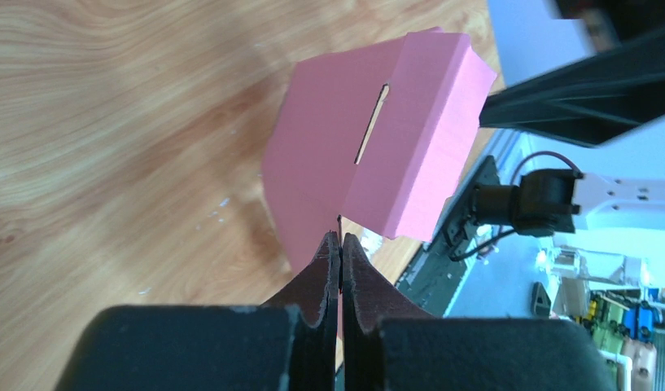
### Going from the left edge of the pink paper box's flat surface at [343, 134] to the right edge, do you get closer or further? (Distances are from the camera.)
closer

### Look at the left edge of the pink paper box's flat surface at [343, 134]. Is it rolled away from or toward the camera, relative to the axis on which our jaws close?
away

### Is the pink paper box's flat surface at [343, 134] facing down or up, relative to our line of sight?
up

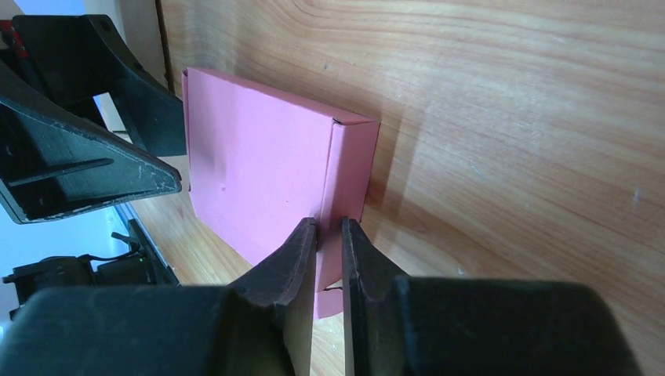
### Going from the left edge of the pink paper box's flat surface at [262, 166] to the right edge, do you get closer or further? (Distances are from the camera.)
closer

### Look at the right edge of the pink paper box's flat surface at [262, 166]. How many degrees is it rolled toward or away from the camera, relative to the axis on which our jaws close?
toward by 43°

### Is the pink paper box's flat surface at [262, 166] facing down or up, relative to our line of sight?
down

